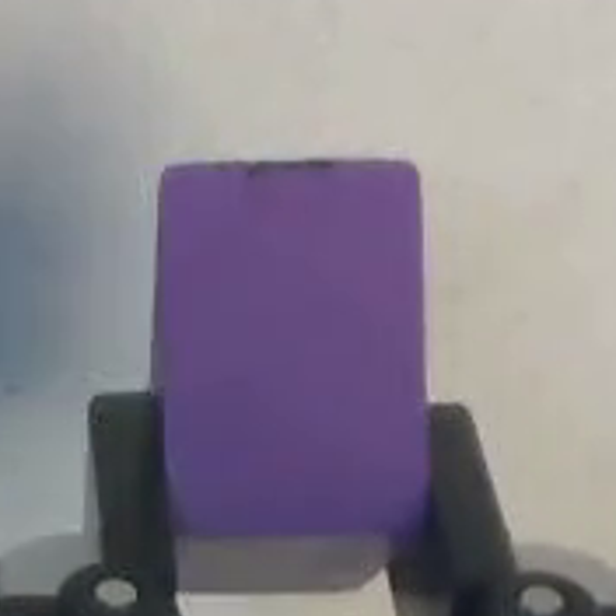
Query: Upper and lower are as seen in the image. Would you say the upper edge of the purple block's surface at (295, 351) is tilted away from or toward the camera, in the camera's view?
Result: Away
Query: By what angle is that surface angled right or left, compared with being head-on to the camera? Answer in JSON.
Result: {"direction": "right", "degrees": 6}
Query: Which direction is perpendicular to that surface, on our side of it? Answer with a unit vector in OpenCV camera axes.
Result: (0.10, -0.26, -0.96)
